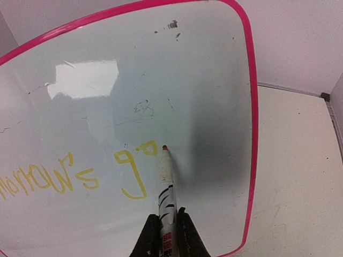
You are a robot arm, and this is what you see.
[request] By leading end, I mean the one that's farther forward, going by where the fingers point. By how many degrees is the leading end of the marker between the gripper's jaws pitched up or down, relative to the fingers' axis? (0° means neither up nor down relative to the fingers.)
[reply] 1 degree down
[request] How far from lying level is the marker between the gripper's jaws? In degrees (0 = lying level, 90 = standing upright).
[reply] 29 degrees
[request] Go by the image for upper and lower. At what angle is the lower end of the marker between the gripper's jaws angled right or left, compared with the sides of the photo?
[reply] 1 degree right
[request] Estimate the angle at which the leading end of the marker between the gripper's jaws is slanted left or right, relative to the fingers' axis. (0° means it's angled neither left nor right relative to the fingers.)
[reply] 1 degree left
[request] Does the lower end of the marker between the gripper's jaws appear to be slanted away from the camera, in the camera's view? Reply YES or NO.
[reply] NO
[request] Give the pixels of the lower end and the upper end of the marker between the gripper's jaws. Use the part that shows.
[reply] <168, 256> and <166, 145>
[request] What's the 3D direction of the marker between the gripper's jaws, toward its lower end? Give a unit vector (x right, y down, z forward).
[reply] (0.04, 0.42, -0.91)
